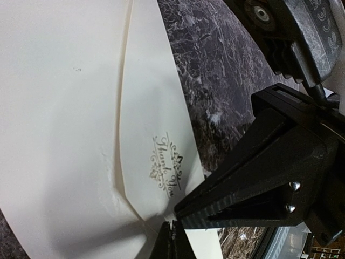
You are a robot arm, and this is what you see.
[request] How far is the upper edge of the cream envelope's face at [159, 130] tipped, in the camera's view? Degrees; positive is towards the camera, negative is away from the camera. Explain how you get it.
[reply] Normal (right, down, forward): [0.65, -0.09, -0.76]
Result: -6
